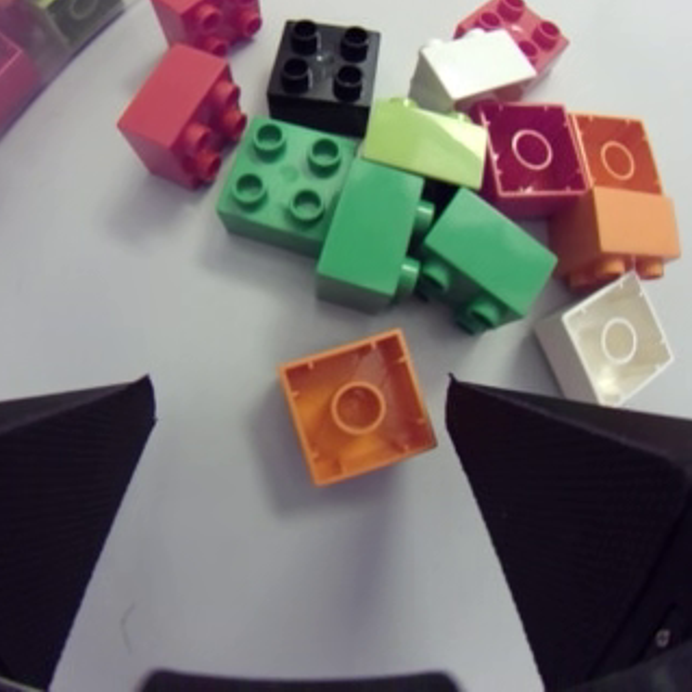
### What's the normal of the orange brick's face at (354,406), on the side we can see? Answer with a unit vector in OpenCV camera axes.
[0.09, -0.18, -0.98]

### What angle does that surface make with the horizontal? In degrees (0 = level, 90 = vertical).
6°.

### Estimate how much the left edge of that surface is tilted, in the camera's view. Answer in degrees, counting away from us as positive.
-6

